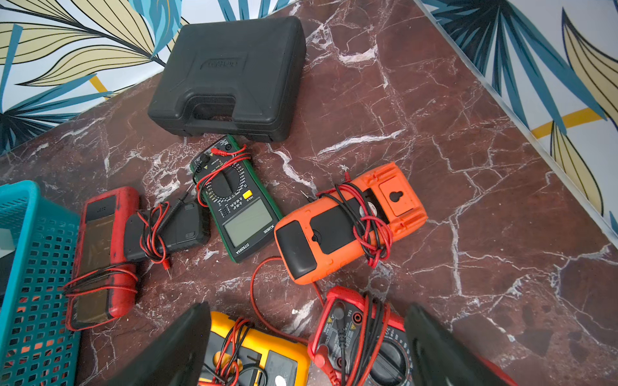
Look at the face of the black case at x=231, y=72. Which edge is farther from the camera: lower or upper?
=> The upper edge
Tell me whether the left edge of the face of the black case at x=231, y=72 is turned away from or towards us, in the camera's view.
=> Away from us
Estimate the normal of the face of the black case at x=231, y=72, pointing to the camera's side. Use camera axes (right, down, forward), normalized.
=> (-0.19, -0.28, -0.94)
